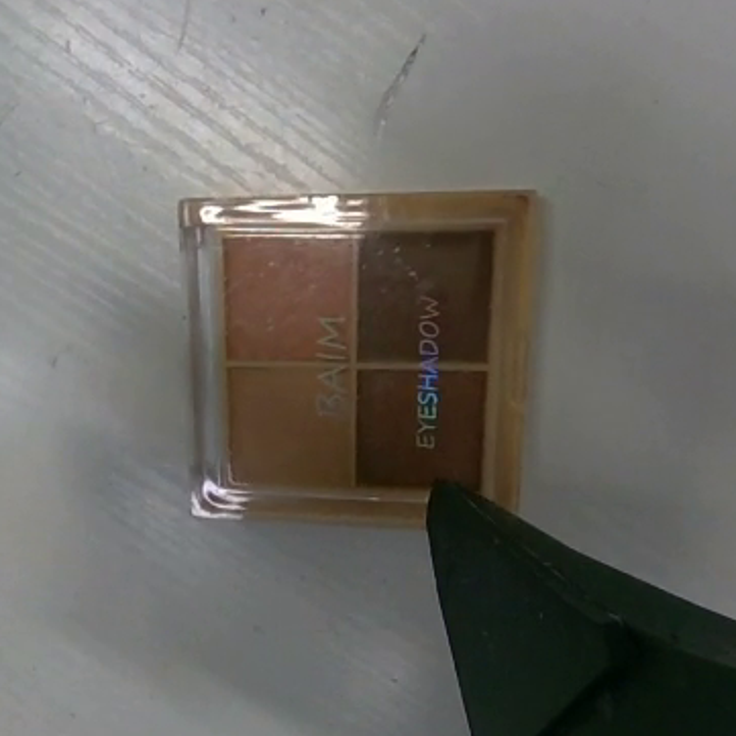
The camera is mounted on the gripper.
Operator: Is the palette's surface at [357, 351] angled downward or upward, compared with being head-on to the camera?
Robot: down
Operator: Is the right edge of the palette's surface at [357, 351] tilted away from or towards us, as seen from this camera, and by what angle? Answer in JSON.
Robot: {"direction": "towards", "degrees": 4}
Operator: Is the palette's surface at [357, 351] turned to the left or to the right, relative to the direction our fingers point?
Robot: left
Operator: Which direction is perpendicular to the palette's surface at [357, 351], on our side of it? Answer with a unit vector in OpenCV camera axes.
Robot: (-0.06, 0.21, -0.98)
